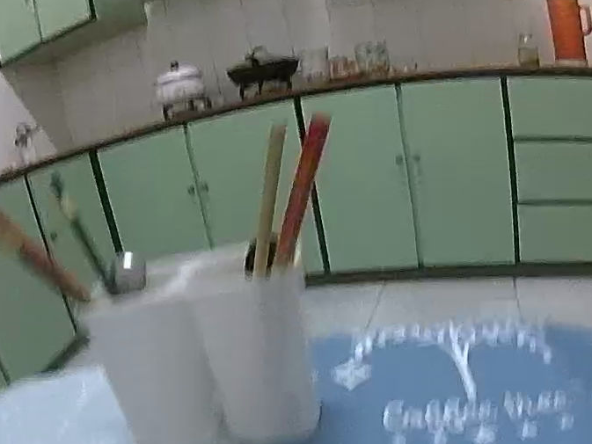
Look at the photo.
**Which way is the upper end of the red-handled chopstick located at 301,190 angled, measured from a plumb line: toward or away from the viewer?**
toward

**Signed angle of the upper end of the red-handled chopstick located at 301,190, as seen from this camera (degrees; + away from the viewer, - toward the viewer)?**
-28

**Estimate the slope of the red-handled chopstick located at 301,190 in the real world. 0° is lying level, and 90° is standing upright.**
60°

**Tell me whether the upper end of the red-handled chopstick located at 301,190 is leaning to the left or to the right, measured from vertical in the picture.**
right

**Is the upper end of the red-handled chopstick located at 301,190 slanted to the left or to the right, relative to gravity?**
right

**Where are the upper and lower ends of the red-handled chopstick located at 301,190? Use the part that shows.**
322,114 and 281,266

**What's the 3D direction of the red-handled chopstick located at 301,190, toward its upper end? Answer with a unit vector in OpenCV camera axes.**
[0.22, -0.83, -0.51]

